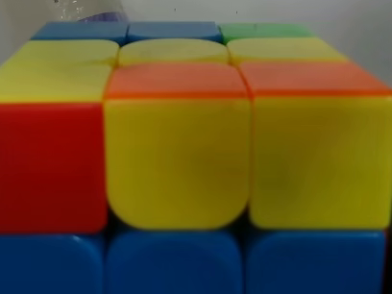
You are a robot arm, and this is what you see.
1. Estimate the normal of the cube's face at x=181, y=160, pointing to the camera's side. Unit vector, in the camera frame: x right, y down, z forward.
(0.05, 0.36, -0.93)
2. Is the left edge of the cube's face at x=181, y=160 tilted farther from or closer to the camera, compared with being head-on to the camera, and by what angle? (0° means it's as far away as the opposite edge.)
1 deg closer to the camera.
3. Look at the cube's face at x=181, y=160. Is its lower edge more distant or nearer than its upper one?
More distant.
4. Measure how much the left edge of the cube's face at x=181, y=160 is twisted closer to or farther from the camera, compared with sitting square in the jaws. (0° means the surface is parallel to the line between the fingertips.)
1 deg farther from the camera.
